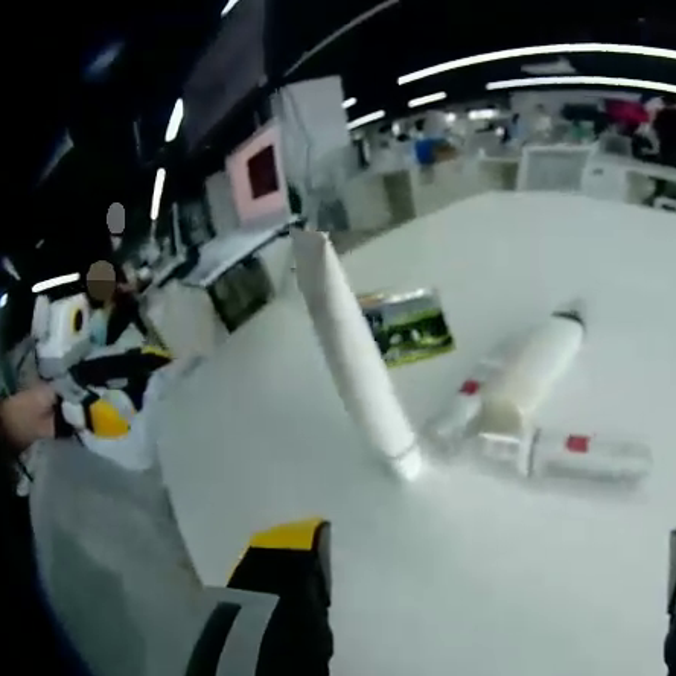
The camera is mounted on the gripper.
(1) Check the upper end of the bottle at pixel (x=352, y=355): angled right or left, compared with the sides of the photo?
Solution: left
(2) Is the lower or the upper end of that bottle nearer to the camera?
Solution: the upper end
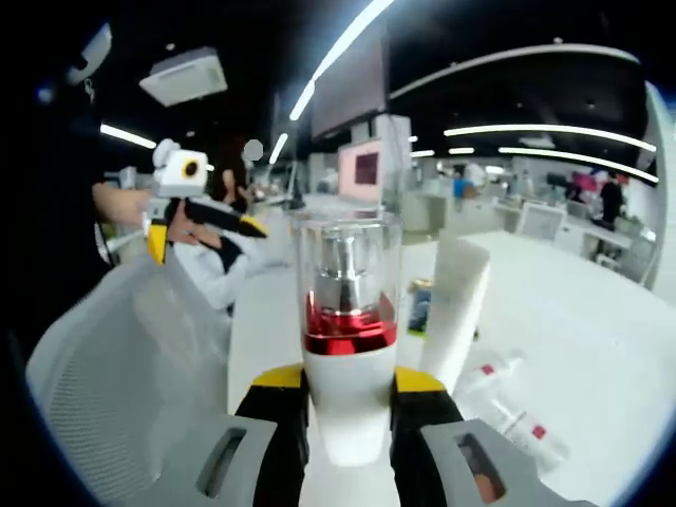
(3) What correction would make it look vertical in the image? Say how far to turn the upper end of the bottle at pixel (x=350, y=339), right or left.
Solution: turn it 3° right
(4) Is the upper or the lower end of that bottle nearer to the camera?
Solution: the upper end
